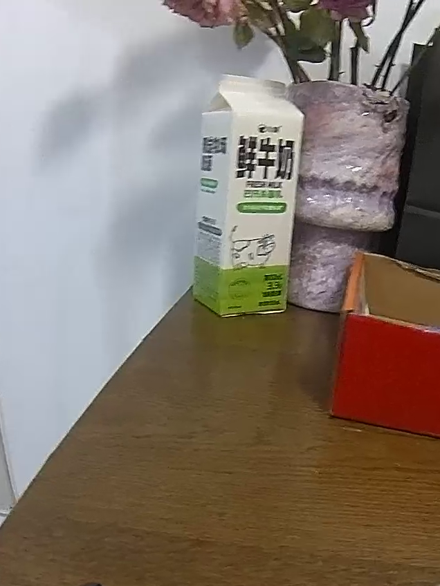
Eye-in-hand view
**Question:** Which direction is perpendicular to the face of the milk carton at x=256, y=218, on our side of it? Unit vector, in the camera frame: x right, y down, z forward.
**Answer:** (0.41, 0.26, -0.87)

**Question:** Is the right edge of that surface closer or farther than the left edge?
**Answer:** Farther.

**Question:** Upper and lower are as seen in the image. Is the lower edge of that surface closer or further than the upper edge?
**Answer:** Further.

